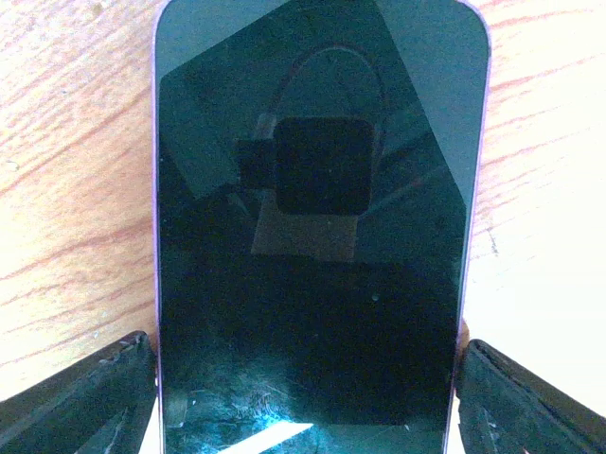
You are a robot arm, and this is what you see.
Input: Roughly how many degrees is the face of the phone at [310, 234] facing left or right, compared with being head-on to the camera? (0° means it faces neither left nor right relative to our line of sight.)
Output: 1° right.
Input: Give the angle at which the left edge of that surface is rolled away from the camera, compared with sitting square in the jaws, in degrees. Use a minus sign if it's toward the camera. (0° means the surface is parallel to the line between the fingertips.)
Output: -1
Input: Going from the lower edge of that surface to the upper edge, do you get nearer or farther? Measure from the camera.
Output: Nearer.
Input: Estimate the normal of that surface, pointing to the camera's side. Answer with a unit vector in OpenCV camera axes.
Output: [0.00, 0.17, -0.99]
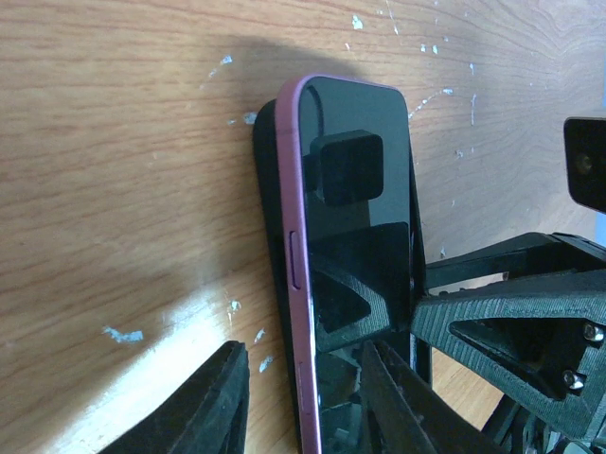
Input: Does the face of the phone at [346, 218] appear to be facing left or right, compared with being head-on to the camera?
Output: Right.
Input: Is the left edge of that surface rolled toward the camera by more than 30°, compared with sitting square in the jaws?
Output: Yep.
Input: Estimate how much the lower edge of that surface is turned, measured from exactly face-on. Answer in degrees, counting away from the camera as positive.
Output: 5
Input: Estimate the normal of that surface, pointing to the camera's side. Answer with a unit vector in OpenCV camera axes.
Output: [0.73, 0.07, -0.68]
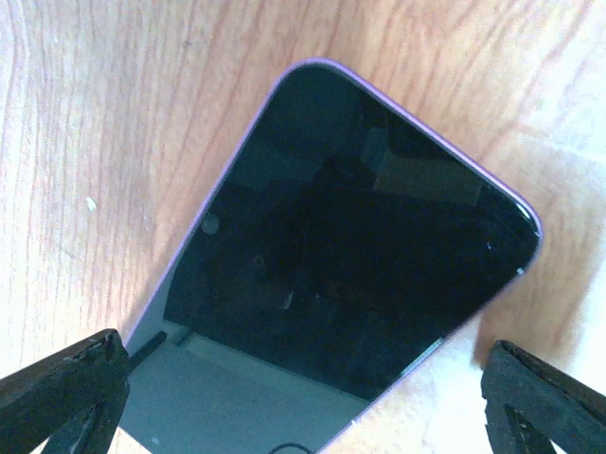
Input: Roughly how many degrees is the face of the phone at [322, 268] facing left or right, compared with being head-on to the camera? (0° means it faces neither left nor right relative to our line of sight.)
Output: 15° left.
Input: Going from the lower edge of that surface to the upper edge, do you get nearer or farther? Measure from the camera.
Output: Nearer.
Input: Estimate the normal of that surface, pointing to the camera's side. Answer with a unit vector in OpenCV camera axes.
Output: [-0.29, 0.28, -0.91]
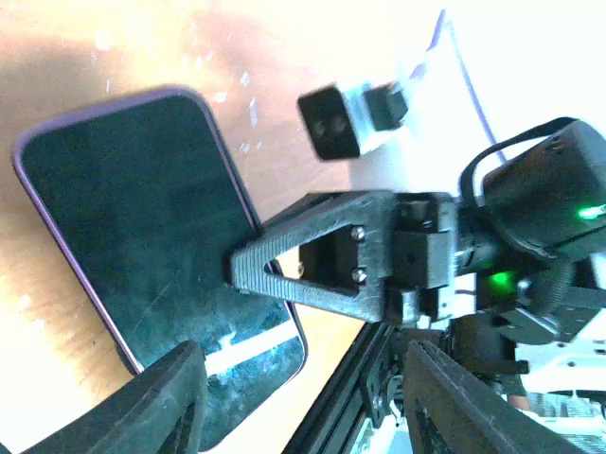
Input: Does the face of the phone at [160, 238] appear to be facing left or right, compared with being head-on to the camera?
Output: Right.
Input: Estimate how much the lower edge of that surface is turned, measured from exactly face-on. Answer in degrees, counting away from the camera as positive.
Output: 1
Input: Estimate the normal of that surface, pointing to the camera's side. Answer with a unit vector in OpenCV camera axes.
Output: [0.57, 0.00, -0.82]
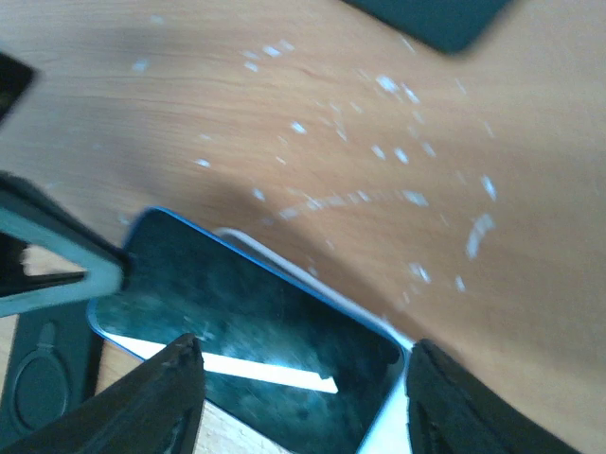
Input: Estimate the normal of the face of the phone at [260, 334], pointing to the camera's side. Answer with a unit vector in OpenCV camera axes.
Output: [-0.10, -0.07, -0.99]
